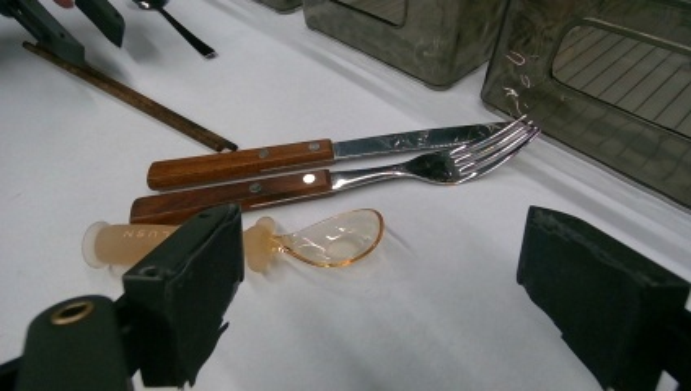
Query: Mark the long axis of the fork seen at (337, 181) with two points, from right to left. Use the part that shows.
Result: (541, 150) and (129, 212)
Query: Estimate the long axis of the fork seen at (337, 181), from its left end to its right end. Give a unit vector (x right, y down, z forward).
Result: x=0.98, y=-0.15, z=0.10
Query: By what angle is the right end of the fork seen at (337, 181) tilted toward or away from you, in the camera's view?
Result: 6° away
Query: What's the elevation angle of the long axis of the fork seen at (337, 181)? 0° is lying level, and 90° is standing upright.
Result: 3°
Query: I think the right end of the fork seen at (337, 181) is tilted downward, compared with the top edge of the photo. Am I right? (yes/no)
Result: No
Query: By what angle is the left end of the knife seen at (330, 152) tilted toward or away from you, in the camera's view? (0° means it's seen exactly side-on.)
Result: 5° toward
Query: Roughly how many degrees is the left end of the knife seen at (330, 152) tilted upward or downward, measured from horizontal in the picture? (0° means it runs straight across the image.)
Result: 8° down
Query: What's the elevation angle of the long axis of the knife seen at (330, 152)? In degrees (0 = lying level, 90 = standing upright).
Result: 3°
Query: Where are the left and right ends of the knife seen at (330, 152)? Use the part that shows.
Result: (146, 177) and (509, 128)
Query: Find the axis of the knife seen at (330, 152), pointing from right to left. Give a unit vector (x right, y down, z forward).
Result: x=-0.99, y=0.14, z=-0.09
